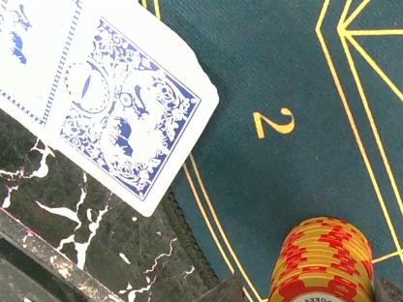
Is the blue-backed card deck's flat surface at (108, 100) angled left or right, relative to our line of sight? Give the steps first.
Normal (right, down, forward): (-0.44, 0.26, -0.86)
Result: Left.
